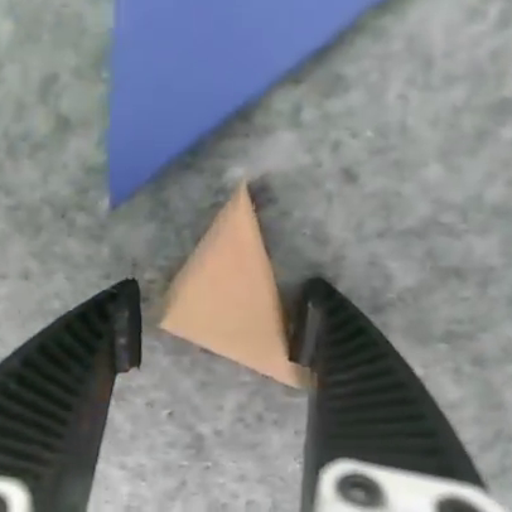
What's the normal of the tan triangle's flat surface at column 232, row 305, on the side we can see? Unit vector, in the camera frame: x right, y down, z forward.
x=0.04, y=0.46, z=-0.89
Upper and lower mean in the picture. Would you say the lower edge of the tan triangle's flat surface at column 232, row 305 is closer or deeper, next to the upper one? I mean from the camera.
Deeper
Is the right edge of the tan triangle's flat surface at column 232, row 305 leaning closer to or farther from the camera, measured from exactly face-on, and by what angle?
0°
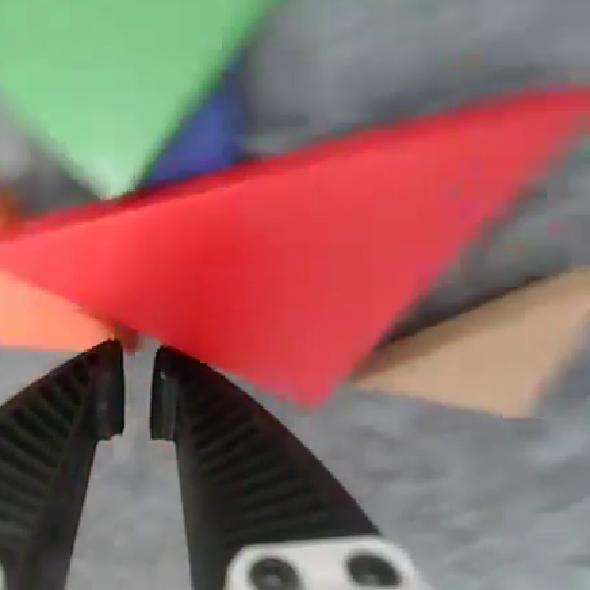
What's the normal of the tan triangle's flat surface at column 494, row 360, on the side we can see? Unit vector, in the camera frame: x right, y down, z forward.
x=0.06, y=0.54, z=-0.84
